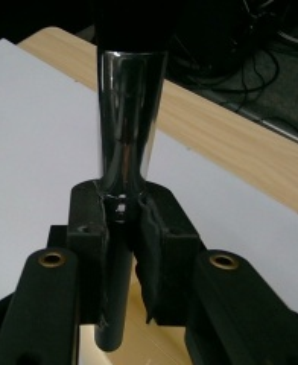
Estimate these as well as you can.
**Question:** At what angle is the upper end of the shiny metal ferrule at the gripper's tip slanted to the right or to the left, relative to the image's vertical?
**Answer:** 7° right

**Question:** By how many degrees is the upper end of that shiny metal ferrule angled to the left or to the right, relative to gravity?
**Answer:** 13° right

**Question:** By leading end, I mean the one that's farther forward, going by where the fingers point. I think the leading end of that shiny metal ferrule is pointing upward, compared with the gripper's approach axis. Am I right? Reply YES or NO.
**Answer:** NO

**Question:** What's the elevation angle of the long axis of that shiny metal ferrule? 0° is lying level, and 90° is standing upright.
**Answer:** 67°

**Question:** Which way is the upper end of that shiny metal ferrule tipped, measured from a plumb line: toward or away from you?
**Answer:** Away

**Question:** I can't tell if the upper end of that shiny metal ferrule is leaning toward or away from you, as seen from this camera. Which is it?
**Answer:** Toward

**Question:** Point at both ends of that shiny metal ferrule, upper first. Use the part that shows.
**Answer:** (136, 50) and (117, 220)

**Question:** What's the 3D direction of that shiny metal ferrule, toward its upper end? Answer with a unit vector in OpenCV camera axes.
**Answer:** x=0.14, y=-0.82, z=-0.56

